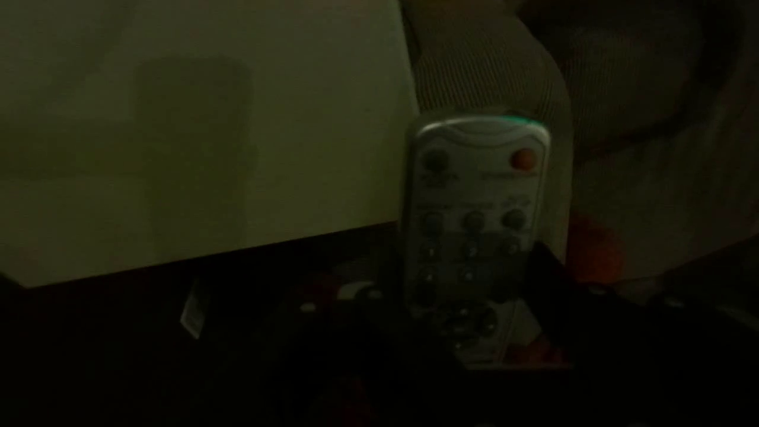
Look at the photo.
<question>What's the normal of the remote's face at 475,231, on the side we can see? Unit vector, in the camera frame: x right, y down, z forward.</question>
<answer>(0.08, 0.34, -0.94)</answer>
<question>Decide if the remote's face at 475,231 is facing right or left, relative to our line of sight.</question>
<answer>right</answer>
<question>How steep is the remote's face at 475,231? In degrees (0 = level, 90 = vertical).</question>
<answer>21 degrees</answer>
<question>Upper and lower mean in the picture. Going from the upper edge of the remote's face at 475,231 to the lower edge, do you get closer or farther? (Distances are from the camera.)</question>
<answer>farther</answer>
